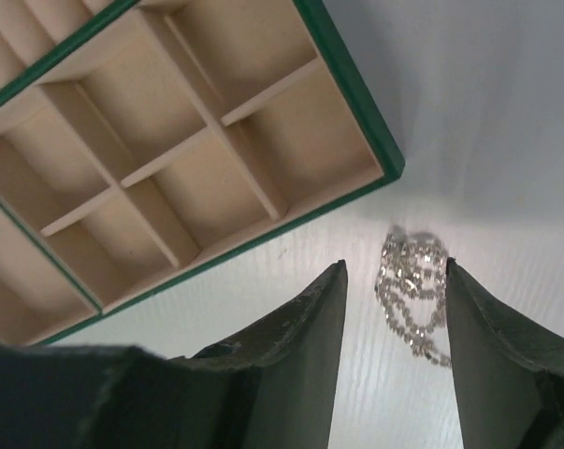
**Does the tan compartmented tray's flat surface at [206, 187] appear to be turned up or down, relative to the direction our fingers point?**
up

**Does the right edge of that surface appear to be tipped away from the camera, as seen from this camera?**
no

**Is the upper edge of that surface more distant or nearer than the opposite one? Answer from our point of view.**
nearer

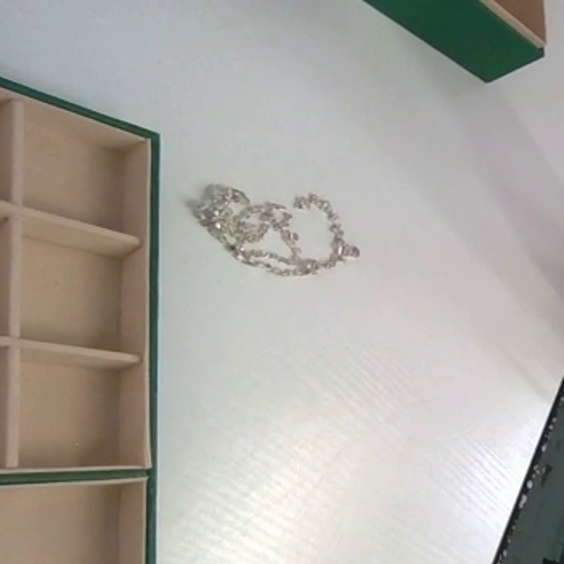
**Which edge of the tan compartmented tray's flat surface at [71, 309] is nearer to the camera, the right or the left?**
left

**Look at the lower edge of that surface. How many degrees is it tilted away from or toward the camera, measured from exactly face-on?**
toward by 14 degrees

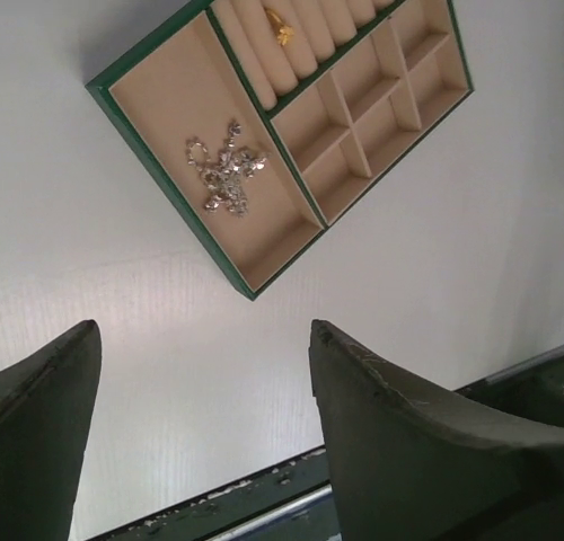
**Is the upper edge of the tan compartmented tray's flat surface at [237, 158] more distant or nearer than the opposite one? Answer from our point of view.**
nearer

